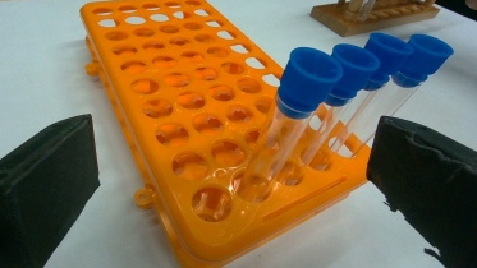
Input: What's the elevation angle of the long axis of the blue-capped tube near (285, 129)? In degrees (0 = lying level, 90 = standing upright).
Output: 82°
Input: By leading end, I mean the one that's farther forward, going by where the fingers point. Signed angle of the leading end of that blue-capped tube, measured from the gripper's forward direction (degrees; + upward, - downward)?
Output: -57
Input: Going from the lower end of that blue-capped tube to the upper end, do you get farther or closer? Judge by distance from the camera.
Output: Closer
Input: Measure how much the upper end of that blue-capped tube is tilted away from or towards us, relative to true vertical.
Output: 8° towards
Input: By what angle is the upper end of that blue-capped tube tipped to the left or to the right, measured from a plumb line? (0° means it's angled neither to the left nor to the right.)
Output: 1° left
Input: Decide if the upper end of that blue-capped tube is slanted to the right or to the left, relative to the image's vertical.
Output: Right
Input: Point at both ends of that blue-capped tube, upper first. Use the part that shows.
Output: (321, 51) and (251, 203)
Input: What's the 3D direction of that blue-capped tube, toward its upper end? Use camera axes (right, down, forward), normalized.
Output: (0.14, -0.57, -0.81)
